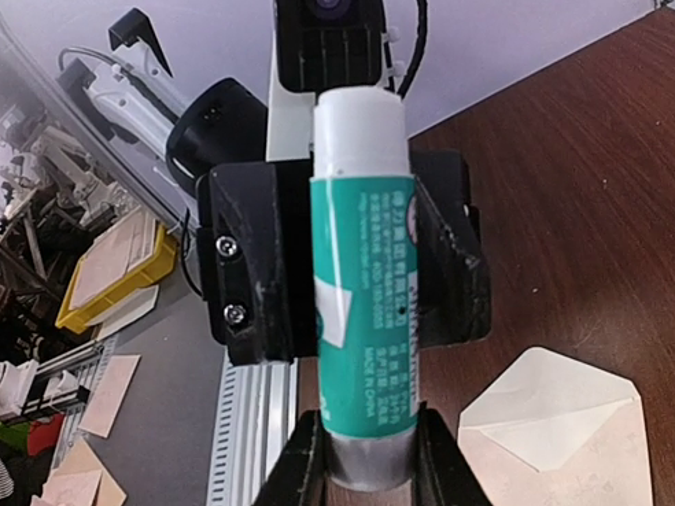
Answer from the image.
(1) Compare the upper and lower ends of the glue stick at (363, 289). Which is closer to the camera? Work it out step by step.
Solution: Ends: upper (357, 86); lower (368, 490)
Axis, lower to upper (right, down, forward): (-0.03, -1.00, -0.08)
Result: upper
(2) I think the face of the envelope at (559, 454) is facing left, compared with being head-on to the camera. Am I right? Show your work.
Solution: Normal (right, down, forward): (-0.55, -0.58, -0.61)
Result: yes
